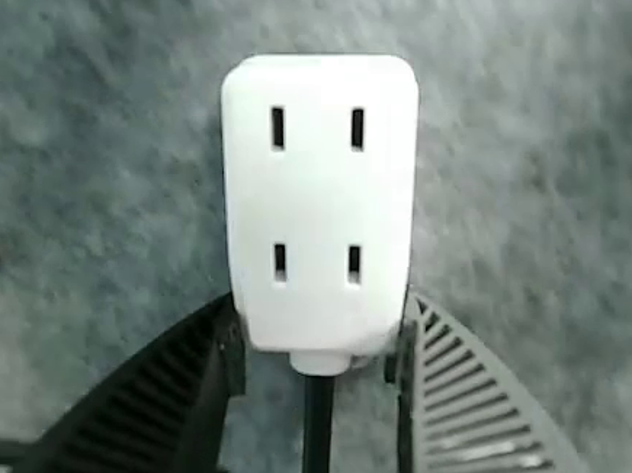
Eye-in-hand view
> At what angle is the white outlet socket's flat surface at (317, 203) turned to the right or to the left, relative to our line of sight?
to the left by 7°
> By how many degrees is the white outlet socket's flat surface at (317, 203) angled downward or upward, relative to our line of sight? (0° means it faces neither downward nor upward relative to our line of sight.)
downward by 16°
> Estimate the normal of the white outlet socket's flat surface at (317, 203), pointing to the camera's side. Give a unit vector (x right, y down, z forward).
(-0.12, 0.32, -0.94)
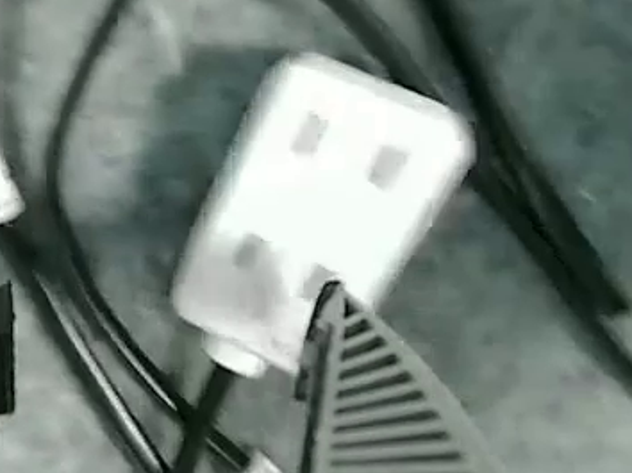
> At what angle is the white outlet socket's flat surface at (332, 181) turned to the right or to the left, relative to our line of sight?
to the left by 1°
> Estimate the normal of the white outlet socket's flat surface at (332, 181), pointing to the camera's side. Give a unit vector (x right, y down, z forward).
(-0.04, 0.39, -0.92)
